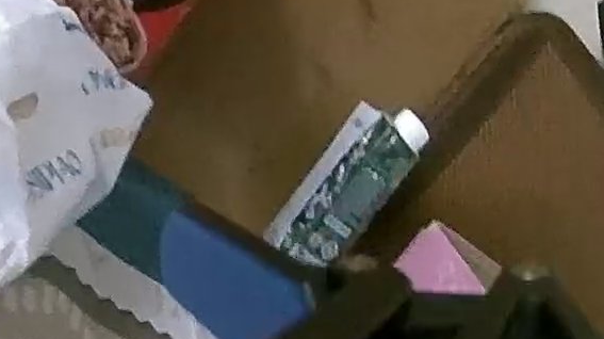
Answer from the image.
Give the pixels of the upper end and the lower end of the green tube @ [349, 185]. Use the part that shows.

[409, 108] and [285, 259]

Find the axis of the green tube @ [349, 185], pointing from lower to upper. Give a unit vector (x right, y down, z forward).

[0.65, -0.76, -0.05]

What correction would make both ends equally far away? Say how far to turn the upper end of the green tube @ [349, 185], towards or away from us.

turn it away from us by 2 degrees

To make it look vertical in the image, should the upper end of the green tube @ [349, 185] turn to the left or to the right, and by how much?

turn it to the left by 39 degrees

